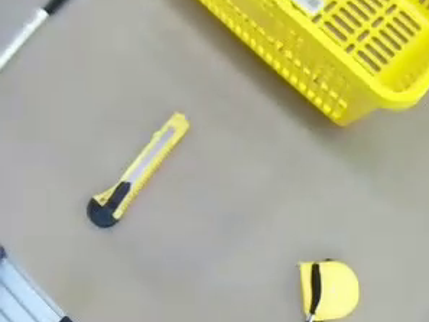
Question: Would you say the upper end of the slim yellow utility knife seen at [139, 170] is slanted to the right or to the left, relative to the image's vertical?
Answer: right

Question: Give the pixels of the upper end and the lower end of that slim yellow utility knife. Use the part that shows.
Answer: [185, 117] and [96, 226]

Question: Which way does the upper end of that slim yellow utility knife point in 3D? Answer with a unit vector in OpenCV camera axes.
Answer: (0.63, -0.74, 0.23)

